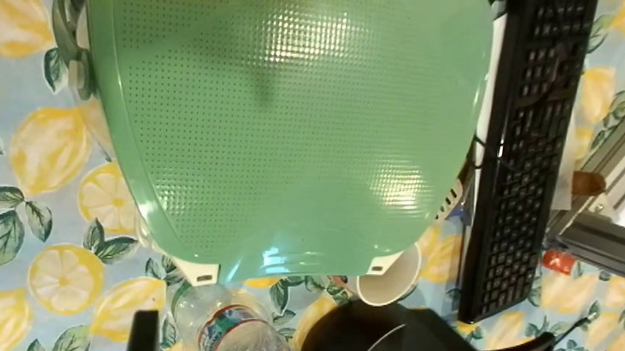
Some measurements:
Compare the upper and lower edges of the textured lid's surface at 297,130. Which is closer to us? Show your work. Normal (right, down, forward): x=0.54, y=0.25, z=-0.81
Result: The upper edge.
